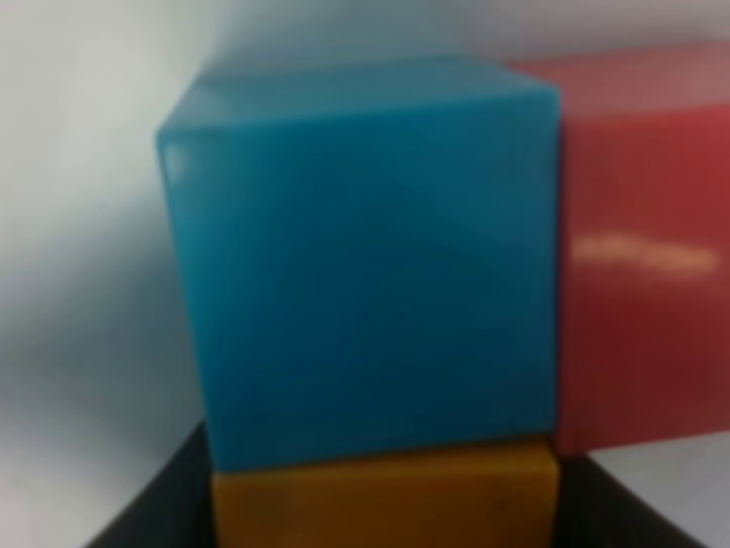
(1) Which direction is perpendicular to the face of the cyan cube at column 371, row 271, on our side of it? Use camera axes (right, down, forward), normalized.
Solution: [0.13, 0.39, -0.91]
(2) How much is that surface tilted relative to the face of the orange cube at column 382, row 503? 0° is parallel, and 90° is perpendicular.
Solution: 3 deg
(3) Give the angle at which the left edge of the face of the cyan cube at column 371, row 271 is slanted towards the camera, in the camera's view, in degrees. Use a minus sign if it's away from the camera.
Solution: 9
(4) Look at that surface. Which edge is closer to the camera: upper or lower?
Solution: Upper
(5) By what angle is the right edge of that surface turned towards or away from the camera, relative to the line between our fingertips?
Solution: Away by 4 deg
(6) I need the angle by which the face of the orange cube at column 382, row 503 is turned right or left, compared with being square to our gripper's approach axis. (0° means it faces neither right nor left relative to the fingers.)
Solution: Right by 2 deg
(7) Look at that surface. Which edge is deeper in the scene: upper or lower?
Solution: Lower
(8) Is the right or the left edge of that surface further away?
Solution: Right
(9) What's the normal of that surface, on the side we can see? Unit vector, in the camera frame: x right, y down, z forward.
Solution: [0.10, 0.36, -0.93]
